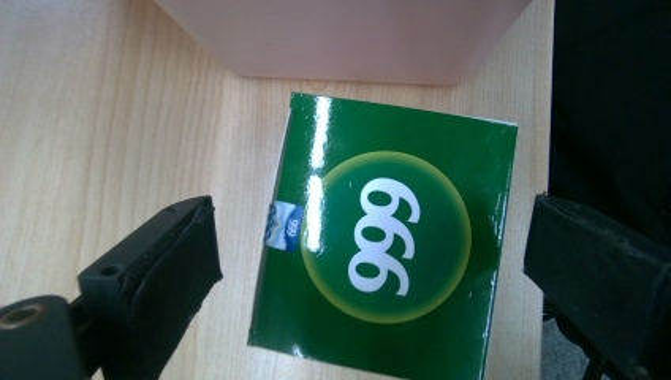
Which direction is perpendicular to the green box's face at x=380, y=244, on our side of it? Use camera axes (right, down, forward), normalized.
x=-0.08, y=-0.08, z=-0.99
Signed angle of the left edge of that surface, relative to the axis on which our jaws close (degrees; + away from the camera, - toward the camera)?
5
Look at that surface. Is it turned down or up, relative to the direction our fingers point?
Up
